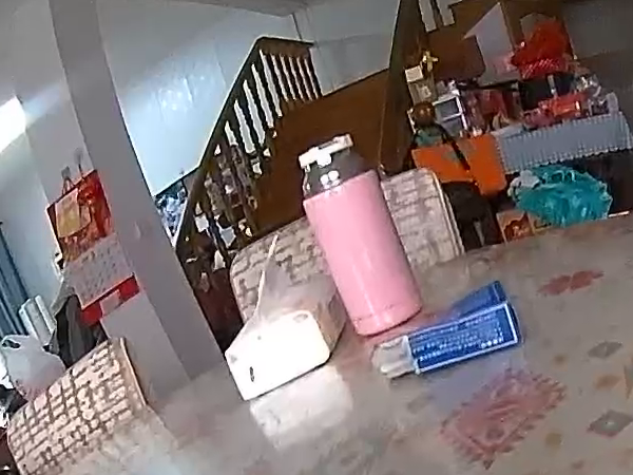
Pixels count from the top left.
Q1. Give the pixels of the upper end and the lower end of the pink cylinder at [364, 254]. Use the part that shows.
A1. [340, 180] and [390, 328]

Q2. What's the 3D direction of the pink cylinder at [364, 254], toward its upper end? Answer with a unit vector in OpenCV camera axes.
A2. [-0.37, -0.93, -0.05]

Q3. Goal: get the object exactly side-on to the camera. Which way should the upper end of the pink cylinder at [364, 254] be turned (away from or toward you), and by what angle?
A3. turn it away from me by 6 deg

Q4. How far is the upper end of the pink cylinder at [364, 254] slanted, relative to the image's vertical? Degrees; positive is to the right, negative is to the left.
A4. -19

